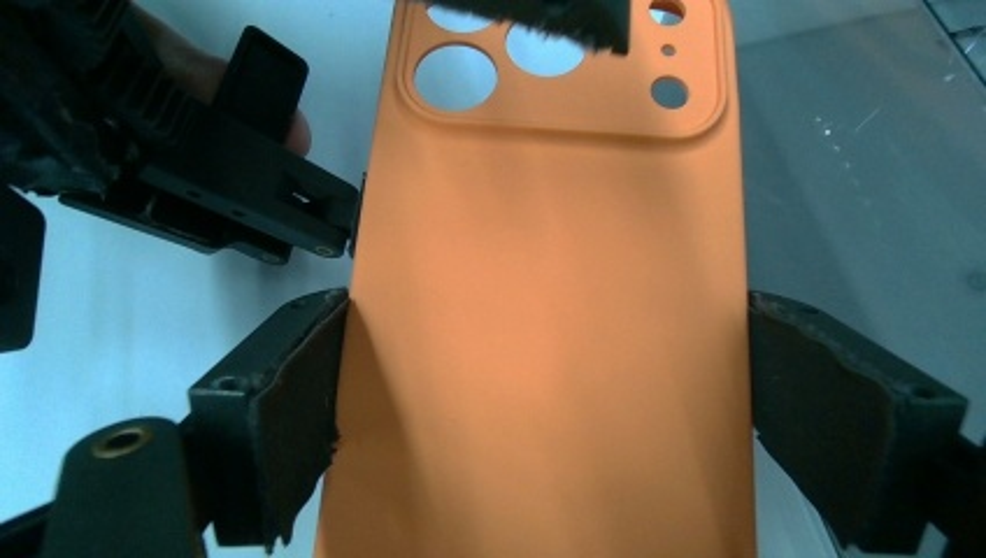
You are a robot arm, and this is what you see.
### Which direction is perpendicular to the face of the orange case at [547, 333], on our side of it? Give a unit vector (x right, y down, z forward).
[-0.02, -0.17, -0.99]

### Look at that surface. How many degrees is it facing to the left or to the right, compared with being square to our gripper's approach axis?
To the left by 2°.

